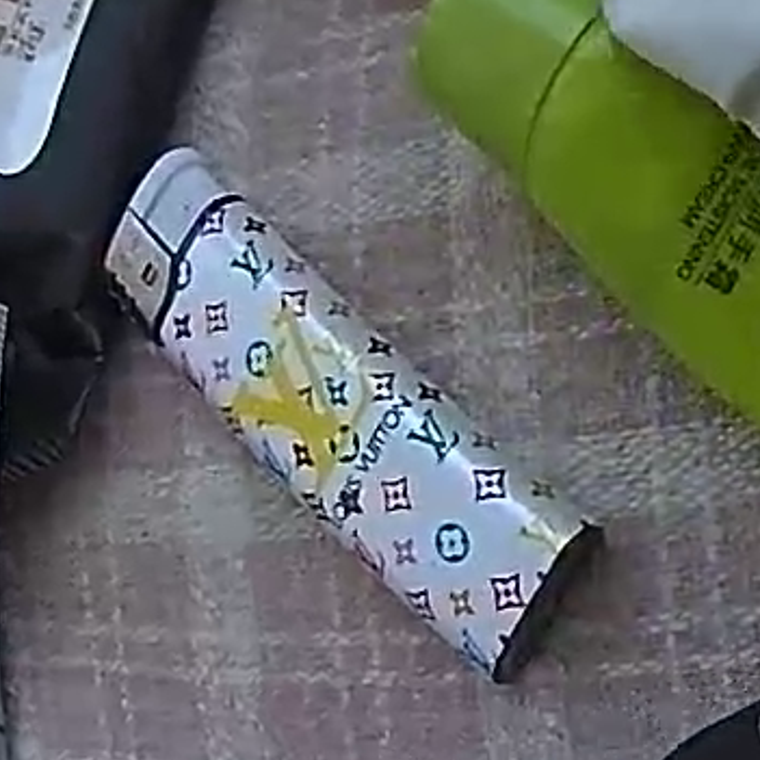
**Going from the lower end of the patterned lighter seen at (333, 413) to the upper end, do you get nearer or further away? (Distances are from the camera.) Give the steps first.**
Ends: upper (135, 183); lower (552, 623)
Axis, lower to upper (right, down, forward): (-0.64, -0.60, 0.49)
Result: Further away.

